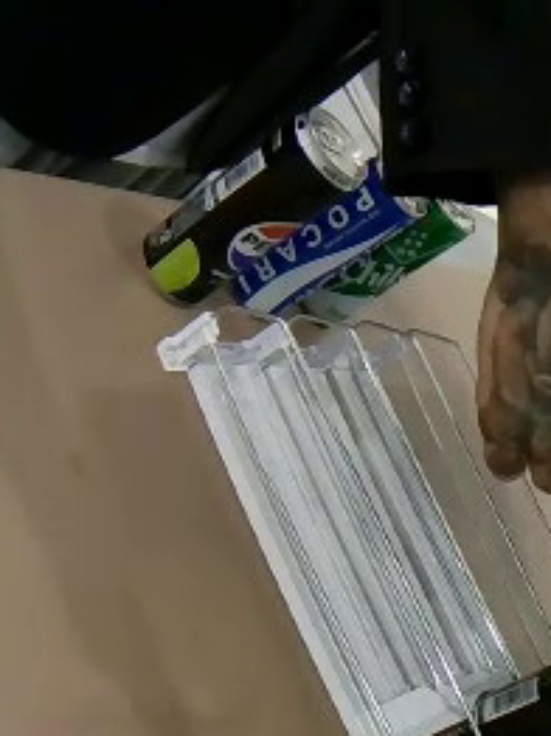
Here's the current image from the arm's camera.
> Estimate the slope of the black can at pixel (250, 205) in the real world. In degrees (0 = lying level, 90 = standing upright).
89 degrees
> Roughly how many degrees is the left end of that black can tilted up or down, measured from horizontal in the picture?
down by 36 degrees
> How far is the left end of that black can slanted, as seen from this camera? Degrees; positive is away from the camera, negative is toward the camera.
27
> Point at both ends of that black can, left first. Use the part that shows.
(152, 280) and (352, 136)
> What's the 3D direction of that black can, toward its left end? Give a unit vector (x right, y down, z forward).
[-0.73, 0.46, 0.51]
